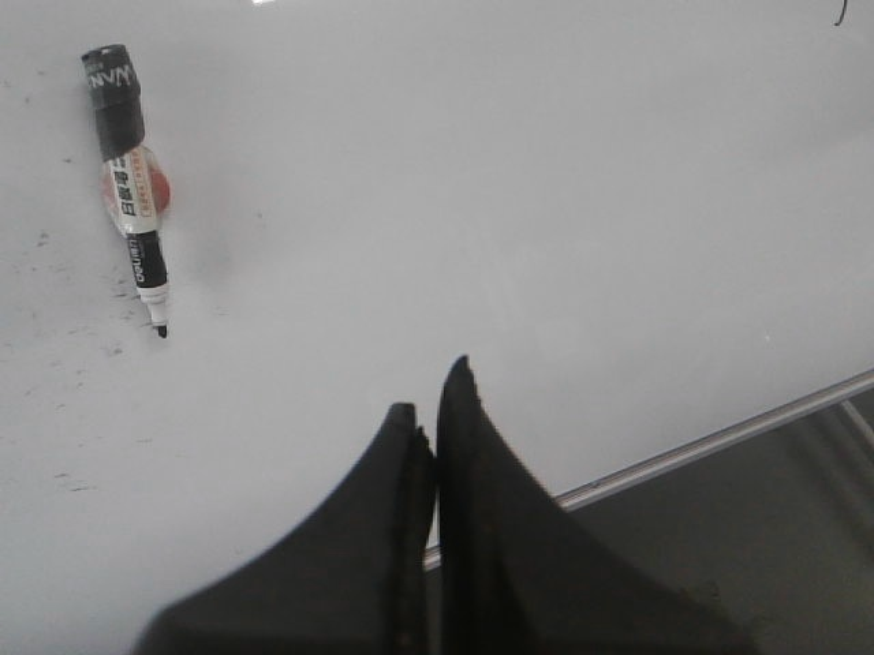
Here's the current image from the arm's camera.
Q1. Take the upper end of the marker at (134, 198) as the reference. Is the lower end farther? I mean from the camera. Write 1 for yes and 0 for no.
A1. 1

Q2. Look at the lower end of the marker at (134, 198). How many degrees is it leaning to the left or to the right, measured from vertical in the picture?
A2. 11 deg to the right

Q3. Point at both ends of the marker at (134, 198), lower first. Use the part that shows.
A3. (162, 338) and (103, 45)

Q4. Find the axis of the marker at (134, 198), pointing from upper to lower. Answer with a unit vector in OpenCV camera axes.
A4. (0.01, 0.89, 0.46)

